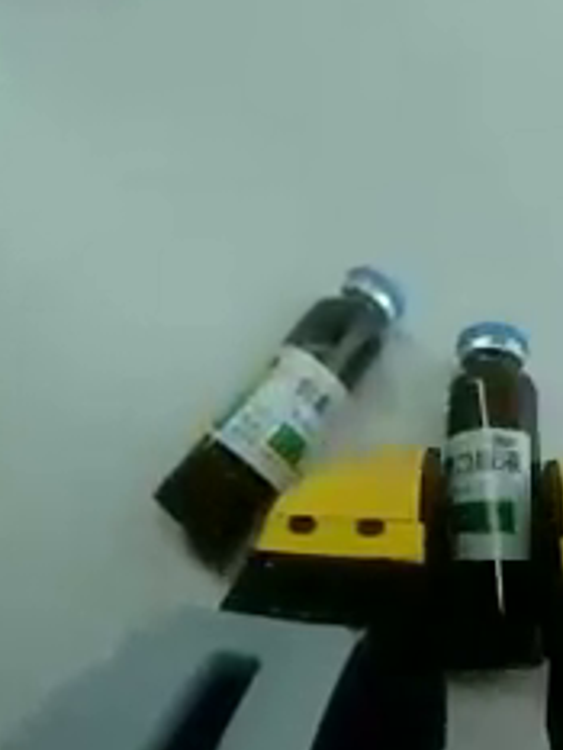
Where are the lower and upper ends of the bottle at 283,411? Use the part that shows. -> 183,544 and 386,276
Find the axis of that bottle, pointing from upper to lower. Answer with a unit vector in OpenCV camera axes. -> x=-0.60, y=0.76, z=-0.26
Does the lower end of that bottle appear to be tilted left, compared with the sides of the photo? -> Yes
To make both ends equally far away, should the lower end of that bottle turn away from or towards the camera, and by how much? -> Turn it 13 degrees away from the camera
